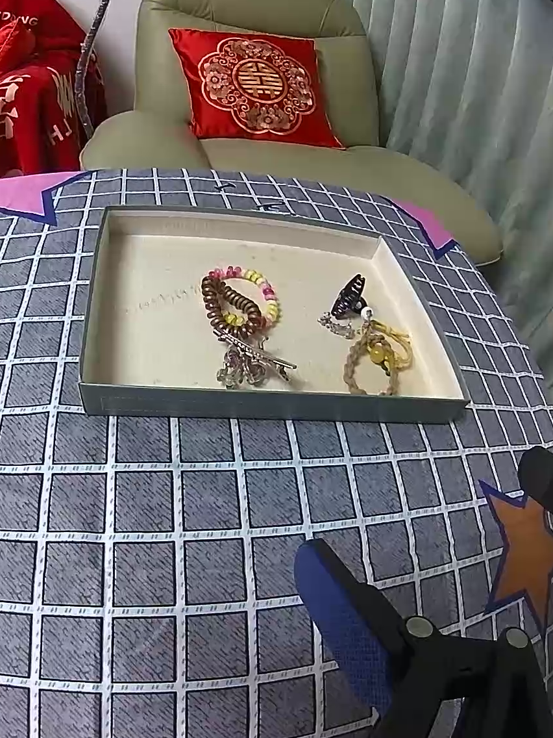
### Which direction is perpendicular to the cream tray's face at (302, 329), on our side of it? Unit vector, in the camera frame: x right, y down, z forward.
(0.28, -0.61, -0.74)

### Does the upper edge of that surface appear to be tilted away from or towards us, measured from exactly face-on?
Away

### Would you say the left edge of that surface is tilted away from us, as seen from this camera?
No

